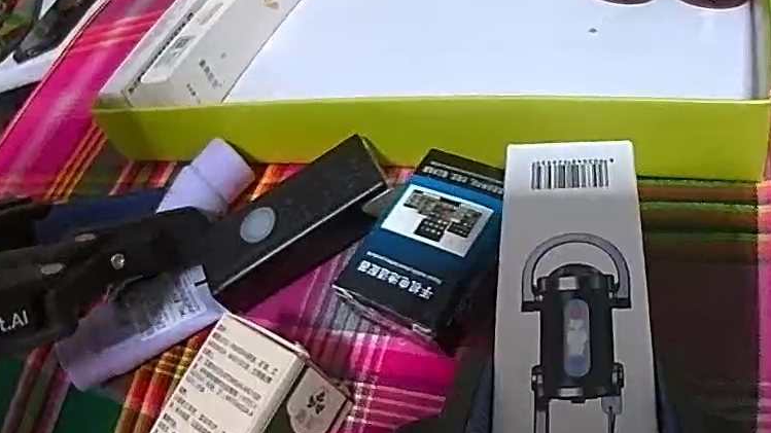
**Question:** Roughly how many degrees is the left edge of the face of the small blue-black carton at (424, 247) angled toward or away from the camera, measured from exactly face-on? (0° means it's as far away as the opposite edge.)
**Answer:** 22° away from the camera

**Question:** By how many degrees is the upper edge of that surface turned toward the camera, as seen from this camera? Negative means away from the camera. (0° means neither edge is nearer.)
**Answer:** -35

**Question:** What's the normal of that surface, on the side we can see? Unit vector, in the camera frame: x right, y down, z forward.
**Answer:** [-0.36, -0.58, -0.73]

